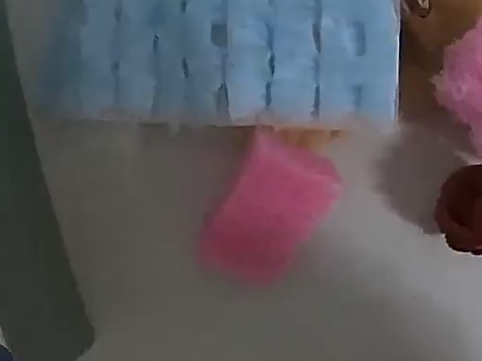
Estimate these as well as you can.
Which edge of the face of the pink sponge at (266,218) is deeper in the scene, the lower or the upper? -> Lower
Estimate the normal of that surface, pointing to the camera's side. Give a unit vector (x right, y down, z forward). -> [-0.04, 0.48, -0.88]
